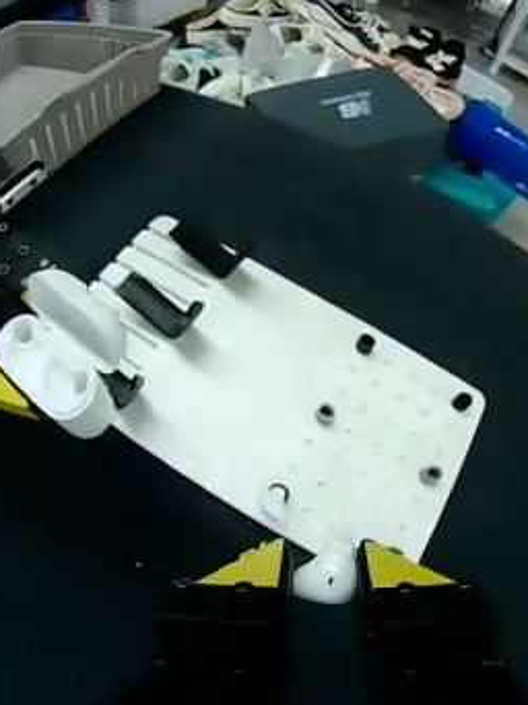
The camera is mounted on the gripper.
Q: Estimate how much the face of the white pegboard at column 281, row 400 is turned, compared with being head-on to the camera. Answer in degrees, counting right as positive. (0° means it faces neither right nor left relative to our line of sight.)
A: 5
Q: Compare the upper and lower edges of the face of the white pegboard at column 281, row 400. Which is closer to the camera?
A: the lower edge
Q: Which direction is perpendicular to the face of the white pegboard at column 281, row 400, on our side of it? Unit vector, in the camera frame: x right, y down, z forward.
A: (0.04, -0.43, -0.90)
